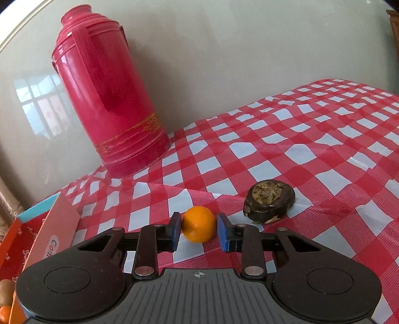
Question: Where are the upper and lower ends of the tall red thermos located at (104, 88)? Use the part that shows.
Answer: (70, 8) and (146, 167)

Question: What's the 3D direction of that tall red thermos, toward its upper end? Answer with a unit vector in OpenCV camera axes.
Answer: (-0.32, -0.78, -0.53)

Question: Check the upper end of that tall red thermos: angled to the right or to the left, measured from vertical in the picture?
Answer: Left

